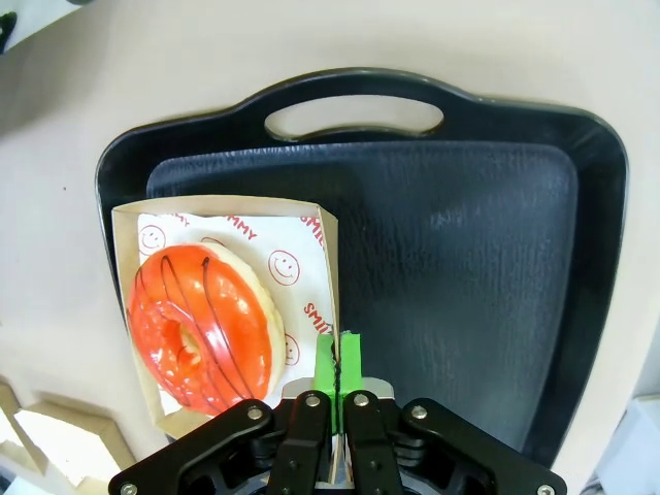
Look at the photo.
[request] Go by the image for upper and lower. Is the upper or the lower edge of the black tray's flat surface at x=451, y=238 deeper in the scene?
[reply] Lower
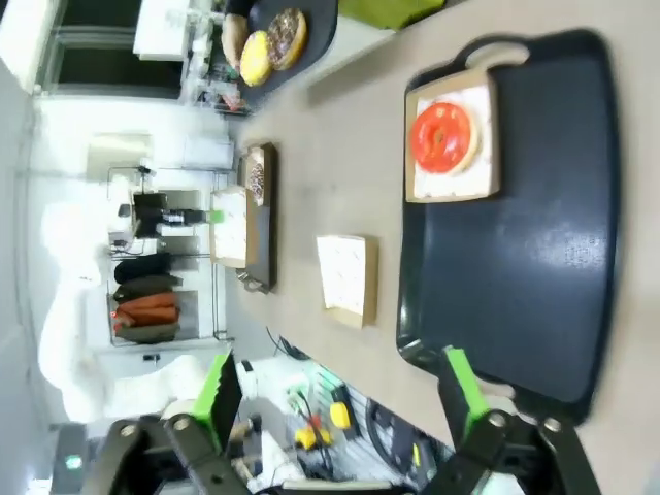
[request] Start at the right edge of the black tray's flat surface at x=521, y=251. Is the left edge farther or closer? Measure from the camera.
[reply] Farther
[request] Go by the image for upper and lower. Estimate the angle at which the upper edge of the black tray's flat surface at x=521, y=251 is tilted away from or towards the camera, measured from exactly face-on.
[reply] Towards by 1°
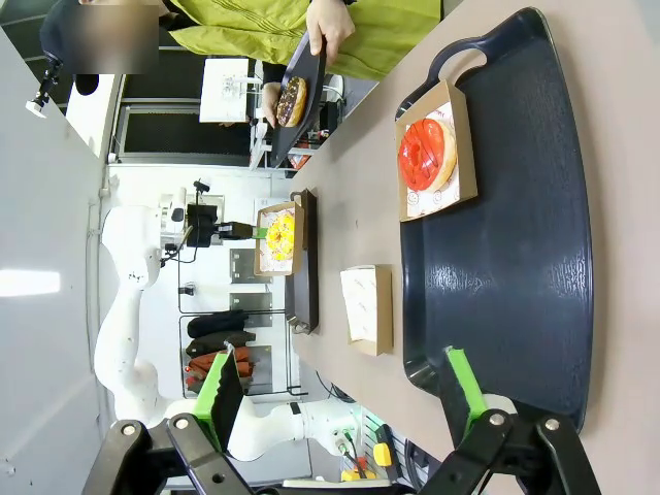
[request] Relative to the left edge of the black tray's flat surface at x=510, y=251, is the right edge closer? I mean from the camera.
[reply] Yes
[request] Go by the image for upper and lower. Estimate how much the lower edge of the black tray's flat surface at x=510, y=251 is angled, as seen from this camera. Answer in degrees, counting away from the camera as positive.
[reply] -1
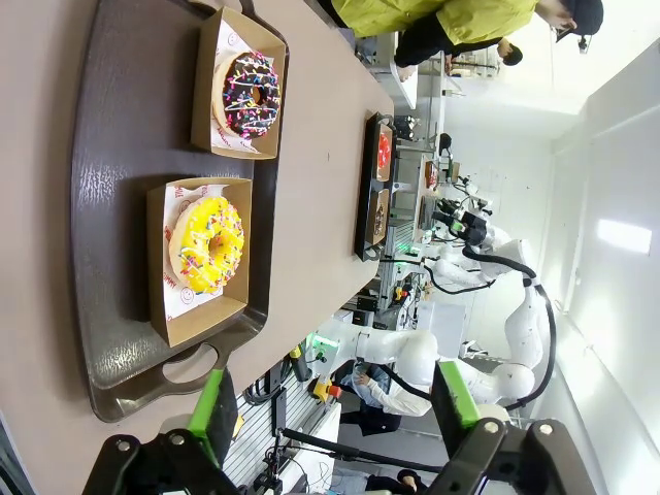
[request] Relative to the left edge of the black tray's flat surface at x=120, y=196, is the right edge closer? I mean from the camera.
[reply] No
